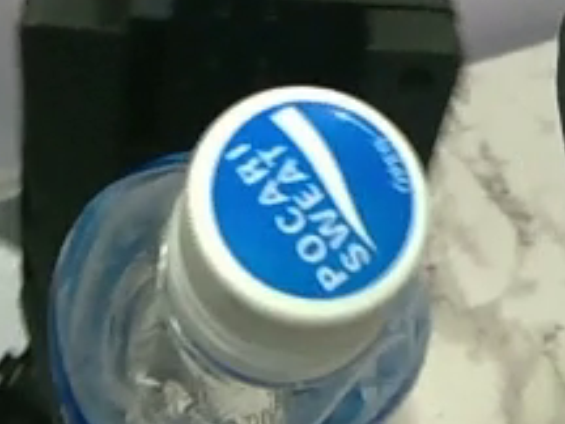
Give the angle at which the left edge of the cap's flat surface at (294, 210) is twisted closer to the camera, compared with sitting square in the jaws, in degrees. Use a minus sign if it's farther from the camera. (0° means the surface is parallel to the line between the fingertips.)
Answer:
10
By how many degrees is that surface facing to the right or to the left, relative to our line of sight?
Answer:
To the right by 9 deg
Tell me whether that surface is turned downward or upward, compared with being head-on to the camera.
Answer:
Upward
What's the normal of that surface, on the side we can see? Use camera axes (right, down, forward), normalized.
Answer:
x=0.14, y=-0.24, z=-0.96
